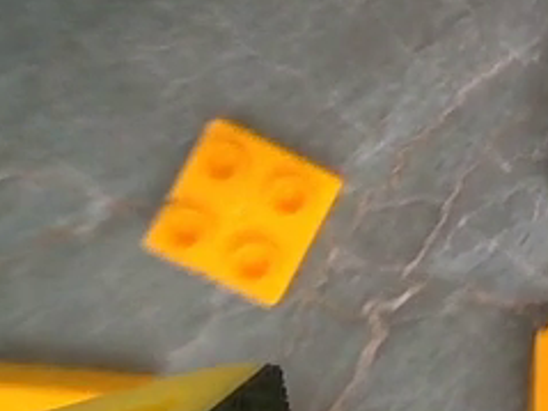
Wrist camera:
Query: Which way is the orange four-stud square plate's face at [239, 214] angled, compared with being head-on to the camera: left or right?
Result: Left
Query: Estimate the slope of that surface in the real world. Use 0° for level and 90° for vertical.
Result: 1°
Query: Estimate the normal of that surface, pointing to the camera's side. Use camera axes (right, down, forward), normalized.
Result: x=-0.21, y=0.09, z=-0.97
